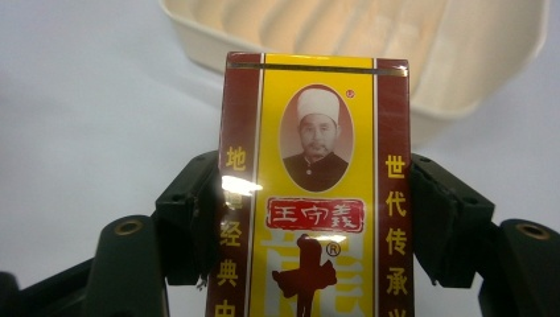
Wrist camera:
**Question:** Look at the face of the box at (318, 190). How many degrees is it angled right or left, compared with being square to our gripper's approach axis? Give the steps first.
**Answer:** Normal (right, down, forward): (0.01, -0.18, -0.98)
Fingers: (-0.01, -0.31, 0.95)
Result: 0°

